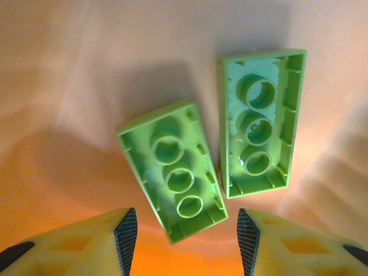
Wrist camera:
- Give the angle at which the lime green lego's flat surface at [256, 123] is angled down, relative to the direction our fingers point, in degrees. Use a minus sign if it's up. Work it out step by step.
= Normal (right, down, forward): [0.11, 0.40, -0.91]
Fingers: [0.02, -0.46, 0.89]
Result: -3
